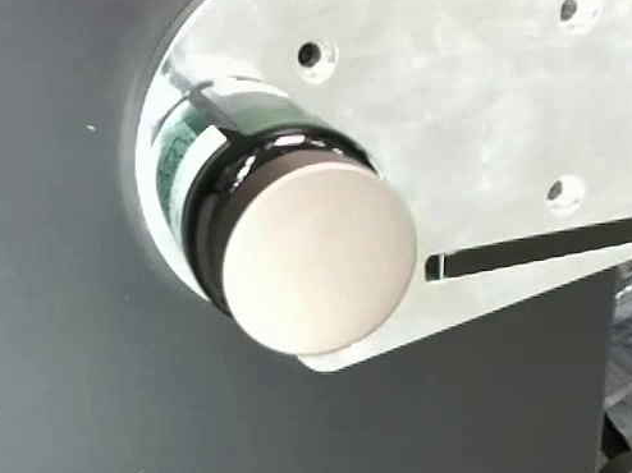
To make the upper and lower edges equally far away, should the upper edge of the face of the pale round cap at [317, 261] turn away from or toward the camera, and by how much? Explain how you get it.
Normal (right, down, forward): (0.29, 0.28, -0.91)
Result: turn it 19° away from the camera
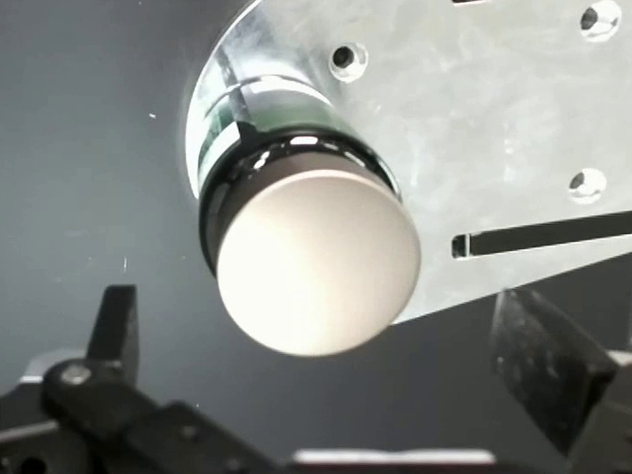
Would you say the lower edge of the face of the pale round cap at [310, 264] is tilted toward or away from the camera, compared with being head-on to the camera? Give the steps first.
Normal (right, down, forward): (0.18, 0.37, -0.91)
Result: away from the camera
